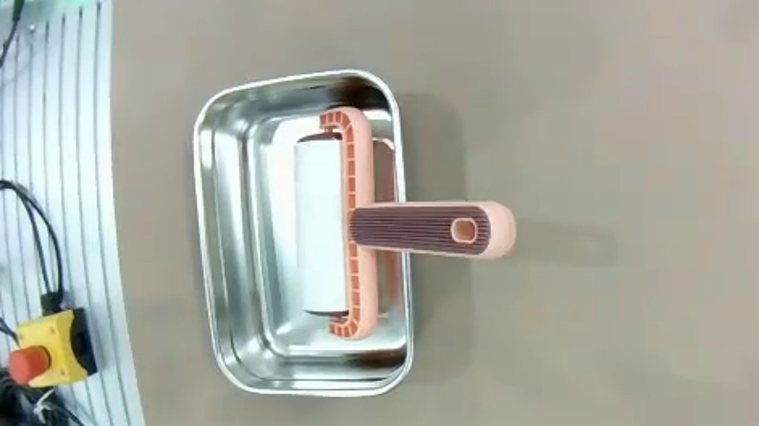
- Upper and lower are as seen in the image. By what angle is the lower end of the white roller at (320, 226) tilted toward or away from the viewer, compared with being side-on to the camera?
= 4 degrees away
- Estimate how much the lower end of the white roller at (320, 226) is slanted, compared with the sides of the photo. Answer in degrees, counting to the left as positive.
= -1
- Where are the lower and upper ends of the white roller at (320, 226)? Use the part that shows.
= (323, 313) and (319, 140)
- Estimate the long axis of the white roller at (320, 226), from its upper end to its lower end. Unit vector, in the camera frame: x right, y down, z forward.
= (0.01, 1.00, 0.05)
